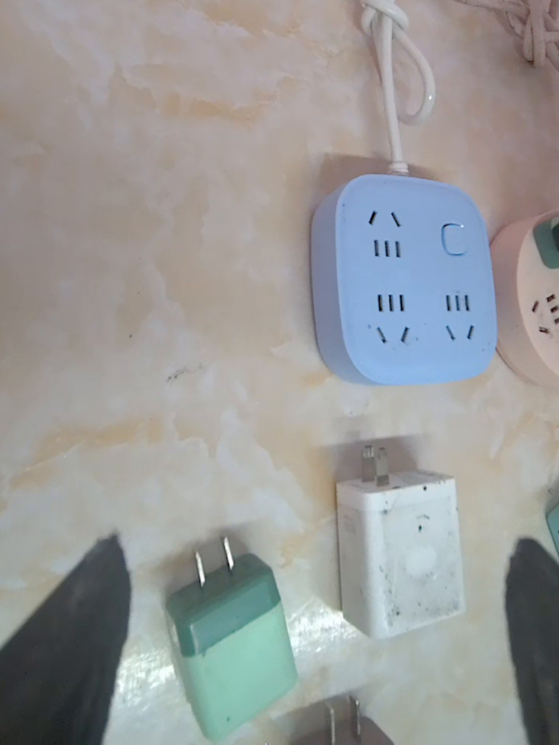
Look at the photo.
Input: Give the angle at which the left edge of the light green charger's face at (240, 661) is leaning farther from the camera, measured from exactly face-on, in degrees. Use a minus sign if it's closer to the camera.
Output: -23
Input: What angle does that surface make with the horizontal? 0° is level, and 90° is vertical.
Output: 2°
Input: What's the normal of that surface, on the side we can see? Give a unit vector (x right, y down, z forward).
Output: x=0.41, y=0.03, z=-0.91
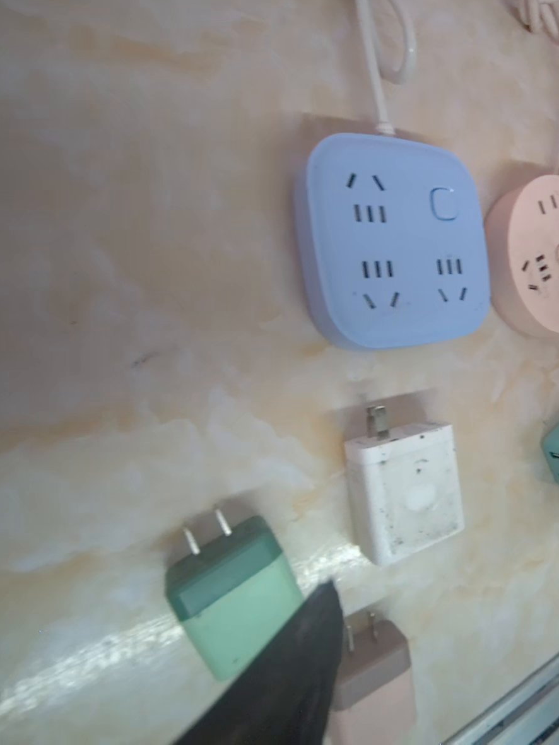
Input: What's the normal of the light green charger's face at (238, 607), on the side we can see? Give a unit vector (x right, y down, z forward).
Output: x=0.21, y=0.03, z=-0.98
